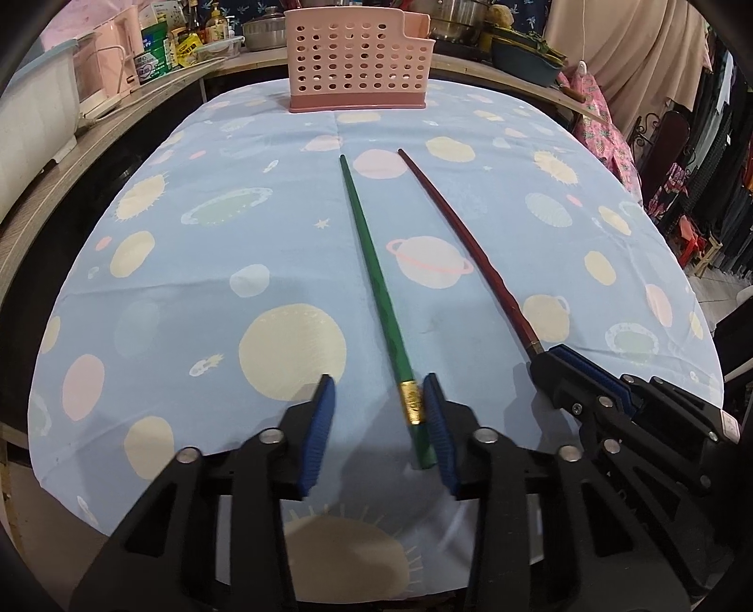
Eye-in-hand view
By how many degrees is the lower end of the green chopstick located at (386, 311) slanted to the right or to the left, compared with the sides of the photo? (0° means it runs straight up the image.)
16 deg right.

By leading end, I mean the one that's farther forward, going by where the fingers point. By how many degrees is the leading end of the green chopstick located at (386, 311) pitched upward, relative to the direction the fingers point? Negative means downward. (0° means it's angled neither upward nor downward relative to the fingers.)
43

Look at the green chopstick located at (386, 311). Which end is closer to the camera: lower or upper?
Lower.

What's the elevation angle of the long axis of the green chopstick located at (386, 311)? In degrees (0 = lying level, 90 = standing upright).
0 deg.

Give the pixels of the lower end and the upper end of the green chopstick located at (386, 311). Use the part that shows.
(429, 467) and (341, 155)

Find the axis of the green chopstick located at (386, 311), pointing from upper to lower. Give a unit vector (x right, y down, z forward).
(0.22, 0.83, -0.51)

